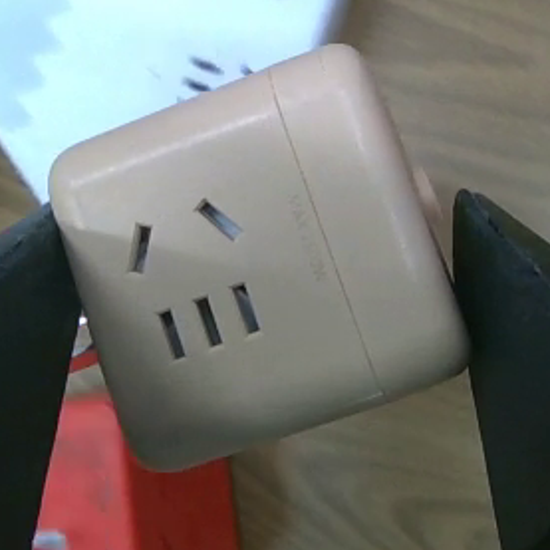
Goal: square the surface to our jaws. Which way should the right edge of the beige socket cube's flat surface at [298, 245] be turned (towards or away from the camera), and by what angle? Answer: Turn it away from the camera by 6 deg
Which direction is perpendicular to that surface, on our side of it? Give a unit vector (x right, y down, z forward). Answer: [-0.14, 0.12, -0.98]
